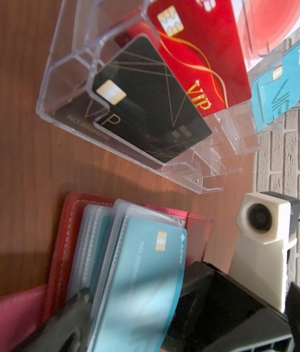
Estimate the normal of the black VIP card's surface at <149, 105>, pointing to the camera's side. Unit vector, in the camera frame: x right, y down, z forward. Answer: [0.26, 0.85, -0.46]
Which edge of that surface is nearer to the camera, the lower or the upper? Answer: the upper edge
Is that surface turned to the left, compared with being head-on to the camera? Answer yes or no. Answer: no
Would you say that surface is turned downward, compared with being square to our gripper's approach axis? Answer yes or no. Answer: yes
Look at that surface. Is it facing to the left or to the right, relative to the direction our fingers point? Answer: right
